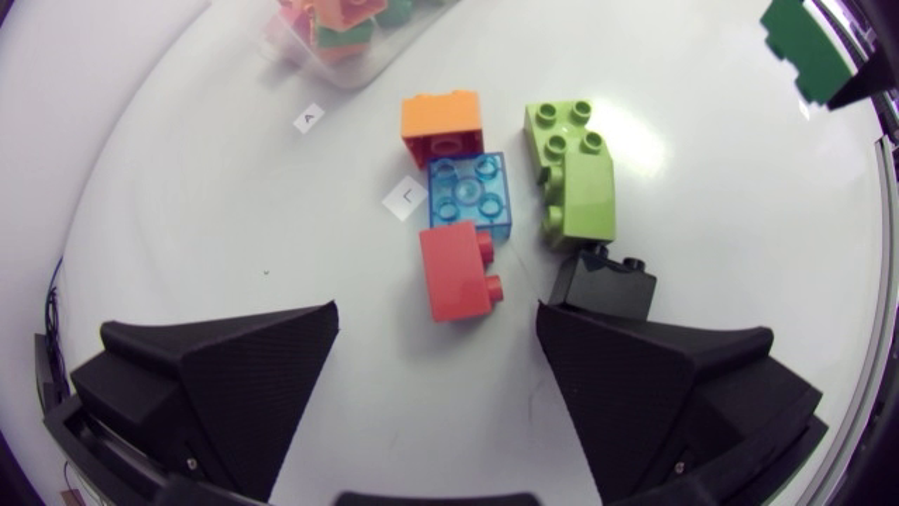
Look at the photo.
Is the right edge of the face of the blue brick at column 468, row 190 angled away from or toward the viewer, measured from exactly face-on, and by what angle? Toward by 4 degrees.
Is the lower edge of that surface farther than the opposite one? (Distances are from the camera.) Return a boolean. False
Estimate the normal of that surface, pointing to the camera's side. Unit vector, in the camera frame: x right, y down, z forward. (-0.12, -0.21, -0.97)
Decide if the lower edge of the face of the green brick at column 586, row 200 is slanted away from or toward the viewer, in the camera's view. Toward.
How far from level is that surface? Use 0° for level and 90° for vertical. 1 degree.
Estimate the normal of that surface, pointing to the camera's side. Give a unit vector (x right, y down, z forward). (-0.11, -0.18, -0.98)
